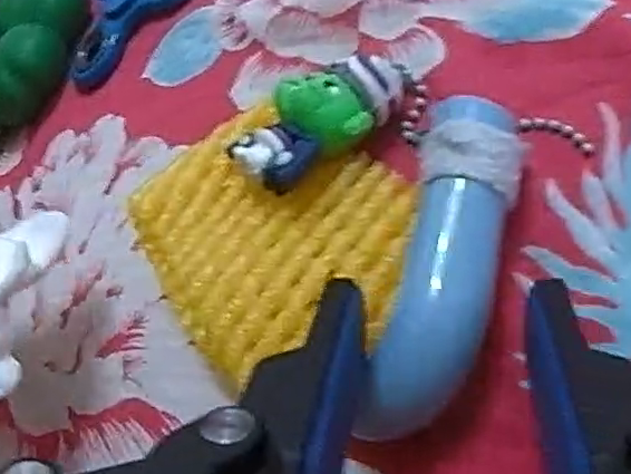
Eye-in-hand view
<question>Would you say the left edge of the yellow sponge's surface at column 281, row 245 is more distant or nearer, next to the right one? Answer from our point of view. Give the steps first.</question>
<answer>Normal (right, down, forward): x=-0.36, y=-0.50, z=-0.79
Result: More distant.</answer>
